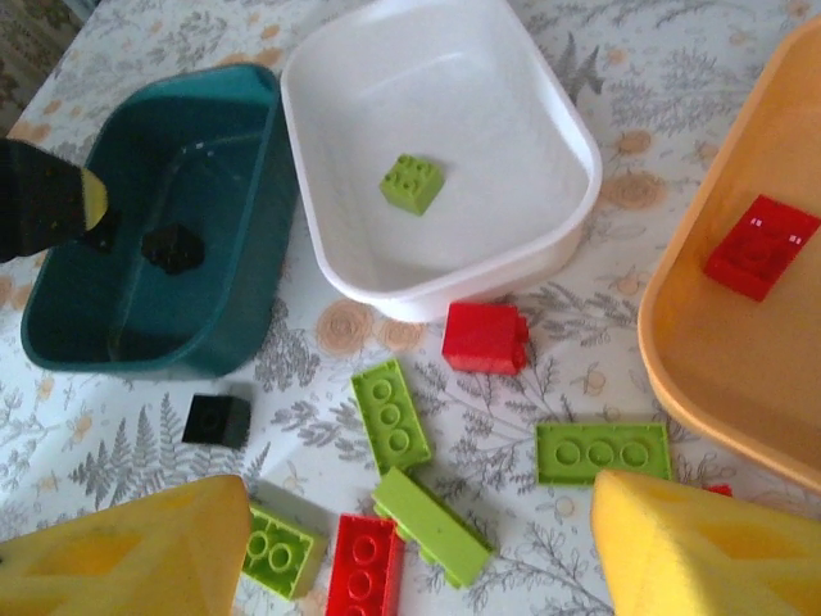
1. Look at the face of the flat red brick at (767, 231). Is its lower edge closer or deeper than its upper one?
closer
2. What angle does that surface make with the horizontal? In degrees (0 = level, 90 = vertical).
4°
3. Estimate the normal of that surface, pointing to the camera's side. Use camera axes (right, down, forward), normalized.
(-0.33, -0.34, -0.88)
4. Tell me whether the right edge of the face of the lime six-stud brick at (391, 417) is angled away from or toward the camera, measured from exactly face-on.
toward
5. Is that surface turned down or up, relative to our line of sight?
up
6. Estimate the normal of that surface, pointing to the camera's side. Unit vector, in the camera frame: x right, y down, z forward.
(-0.28, -0.39, -0.88)
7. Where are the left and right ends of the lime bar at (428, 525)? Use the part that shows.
(379, 480) and (481, 574)
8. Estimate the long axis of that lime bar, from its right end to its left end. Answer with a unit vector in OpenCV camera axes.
(-0.74, -0.50, 0.46)
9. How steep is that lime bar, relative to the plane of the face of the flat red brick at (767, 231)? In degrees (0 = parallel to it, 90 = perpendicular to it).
1°
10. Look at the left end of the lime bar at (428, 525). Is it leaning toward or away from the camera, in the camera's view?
away
